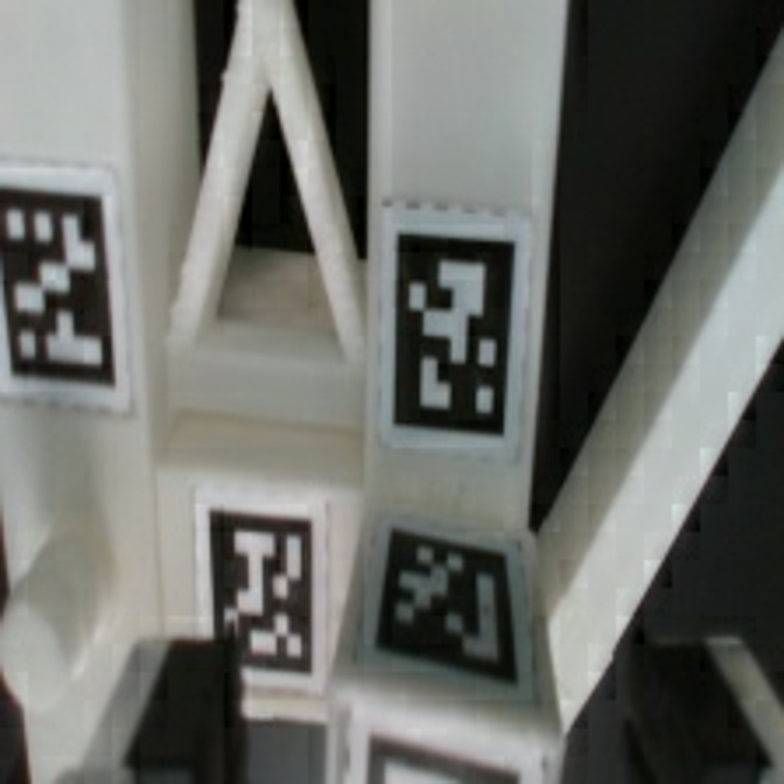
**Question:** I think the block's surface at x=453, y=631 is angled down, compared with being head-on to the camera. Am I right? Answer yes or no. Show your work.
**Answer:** Normal (right, down, forward): [0.07, -0.92, -0.37]
Result: no

